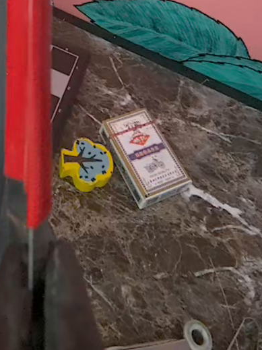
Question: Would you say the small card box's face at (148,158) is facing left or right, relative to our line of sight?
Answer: Right

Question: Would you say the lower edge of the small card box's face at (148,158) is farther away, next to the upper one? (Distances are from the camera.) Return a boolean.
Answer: False

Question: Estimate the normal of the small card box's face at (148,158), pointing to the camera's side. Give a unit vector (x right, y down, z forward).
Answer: [0.31, -0.46, -0.83]

